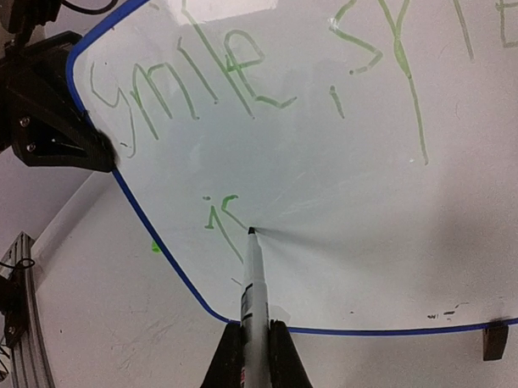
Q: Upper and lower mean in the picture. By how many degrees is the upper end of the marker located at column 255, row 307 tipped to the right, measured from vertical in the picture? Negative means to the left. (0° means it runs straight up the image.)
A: -1
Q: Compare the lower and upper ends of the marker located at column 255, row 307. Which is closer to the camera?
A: Lower
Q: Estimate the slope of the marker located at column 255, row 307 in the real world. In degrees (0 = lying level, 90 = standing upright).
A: 18 deg
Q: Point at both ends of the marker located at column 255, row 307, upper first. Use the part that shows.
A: column 254, row 227 and column 256, row 387
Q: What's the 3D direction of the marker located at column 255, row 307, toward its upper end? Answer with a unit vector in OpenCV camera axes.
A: x=-0.02, y=-0.47, z=0.89
